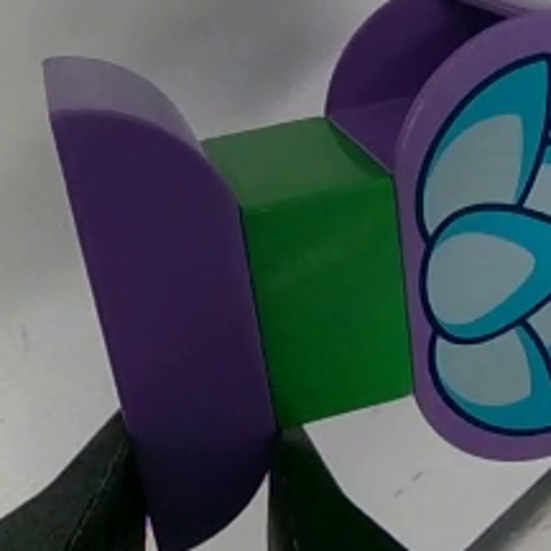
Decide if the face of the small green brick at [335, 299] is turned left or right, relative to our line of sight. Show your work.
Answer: Normal (right, down, forward): [0.18, 0.43, -0.89]
Result: Right.
